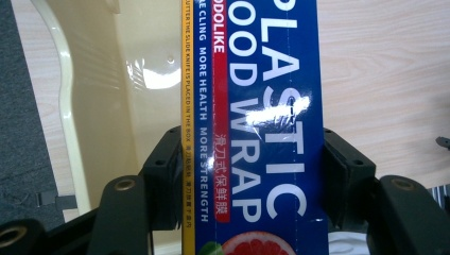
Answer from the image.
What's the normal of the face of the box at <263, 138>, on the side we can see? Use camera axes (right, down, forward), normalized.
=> (0.08, -0.12, -0.99)
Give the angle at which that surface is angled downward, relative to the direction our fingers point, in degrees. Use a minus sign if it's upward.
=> -24
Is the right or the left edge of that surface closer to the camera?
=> Left
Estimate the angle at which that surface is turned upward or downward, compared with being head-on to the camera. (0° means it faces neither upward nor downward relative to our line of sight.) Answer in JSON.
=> {"direction": "up", "degrees": 4}
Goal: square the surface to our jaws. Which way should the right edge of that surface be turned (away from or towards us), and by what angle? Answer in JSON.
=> {"turn": "towards", "degrees": 5}
